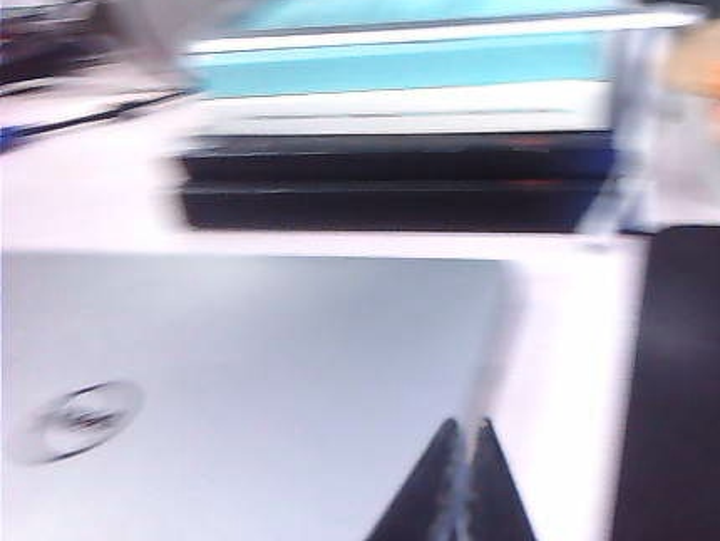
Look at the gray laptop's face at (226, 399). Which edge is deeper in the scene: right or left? the left edge
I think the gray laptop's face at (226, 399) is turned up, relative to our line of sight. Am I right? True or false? true
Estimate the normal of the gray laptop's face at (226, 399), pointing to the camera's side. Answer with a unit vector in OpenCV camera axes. (-0.23, -0.79, -0.56)
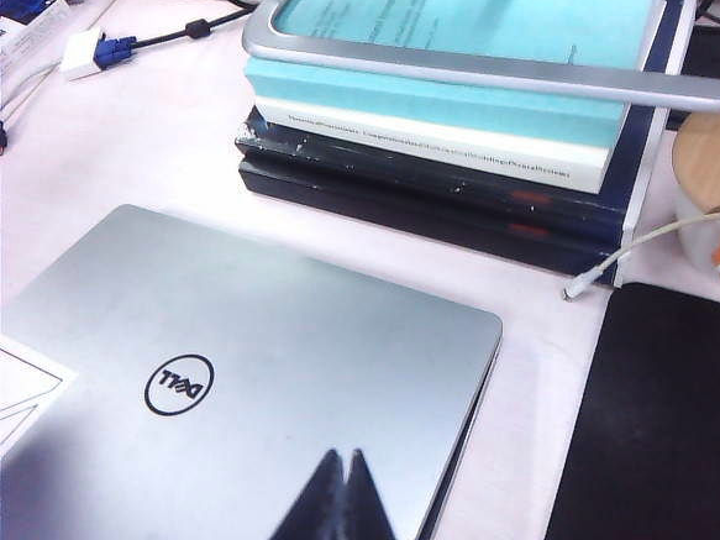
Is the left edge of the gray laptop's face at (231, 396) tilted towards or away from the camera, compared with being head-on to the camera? away from the camera
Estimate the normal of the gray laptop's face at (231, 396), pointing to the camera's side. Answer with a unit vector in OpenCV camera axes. (-0.24, -0.48, -0.85)
